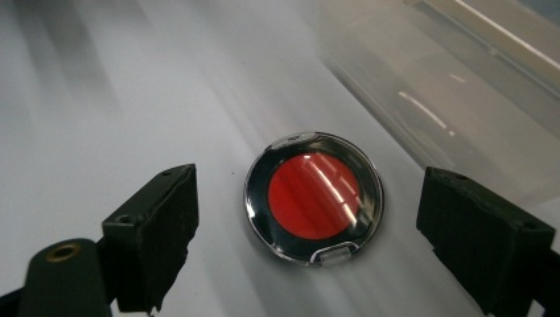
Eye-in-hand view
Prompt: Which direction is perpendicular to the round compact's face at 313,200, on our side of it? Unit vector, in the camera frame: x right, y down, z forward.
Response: x=-0.06, y=-0.42, z=-0.90

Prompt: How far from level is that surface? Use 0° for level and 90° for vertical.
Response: 1°

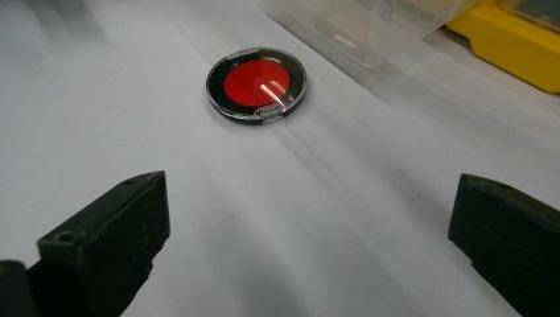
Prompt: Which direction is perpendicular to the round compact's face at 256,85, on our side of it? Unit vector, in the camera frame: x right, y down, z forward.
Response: x=-0.04, y=-0.52, z=-0.85

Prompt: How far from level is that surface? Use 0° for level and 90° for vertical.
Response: 1°

